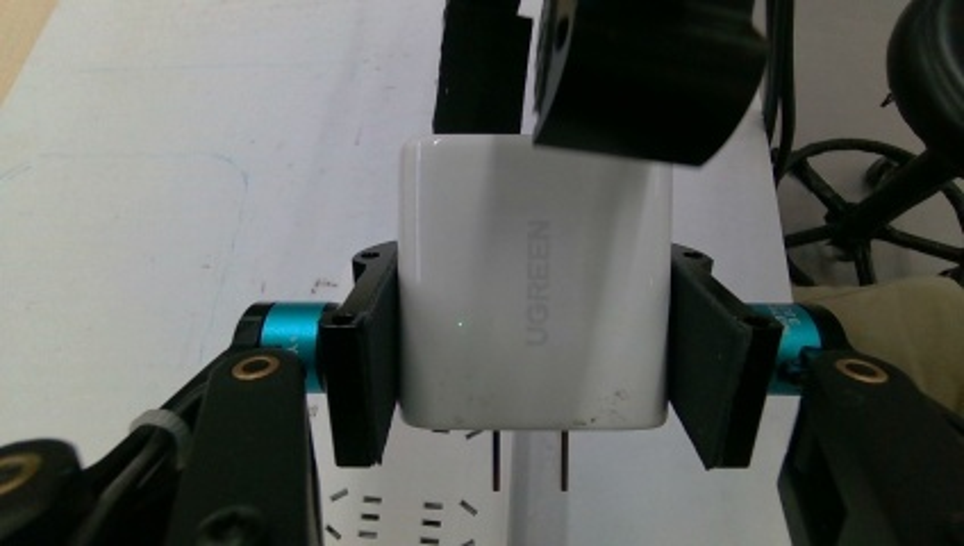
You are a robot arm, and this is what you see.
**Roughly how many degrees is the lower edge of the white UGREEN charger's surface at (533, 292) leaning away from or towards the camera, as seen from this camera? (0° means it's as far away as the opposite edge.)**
6° away

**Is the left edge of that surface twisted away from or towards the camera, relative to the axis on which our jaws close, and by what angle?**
1° away

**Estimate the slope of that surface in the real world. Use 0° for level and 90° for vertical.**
25°

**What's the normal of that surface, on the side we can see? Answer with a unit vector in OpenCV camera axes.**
(-0.02, 0.06, -1.00)

